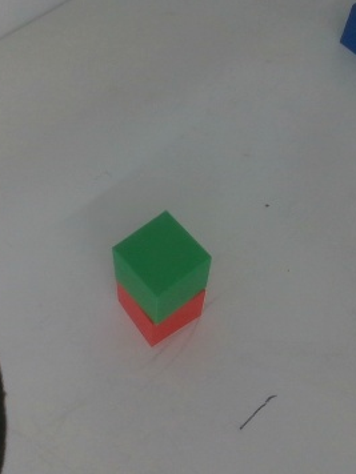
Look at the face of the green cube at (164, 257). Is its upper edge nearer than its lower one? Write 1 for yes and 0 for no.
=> 0
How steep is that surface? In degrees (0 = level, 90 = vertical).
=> 4 degrees
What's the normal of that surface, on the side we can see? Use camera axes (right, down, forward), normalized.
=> (0.01, -0.48, -0.88)
